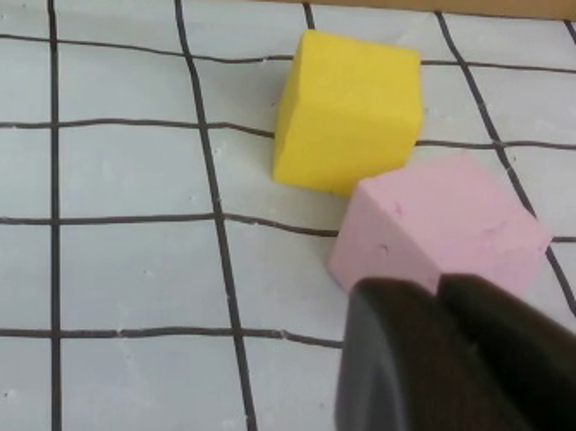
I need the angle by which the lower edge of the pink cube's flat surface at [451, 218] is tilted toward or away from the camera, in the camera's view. 45° toward
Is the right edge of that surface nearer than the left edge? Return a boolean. false
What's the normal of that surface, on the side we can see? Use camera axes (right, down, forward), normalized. (0.23, -0.66, -0.71)
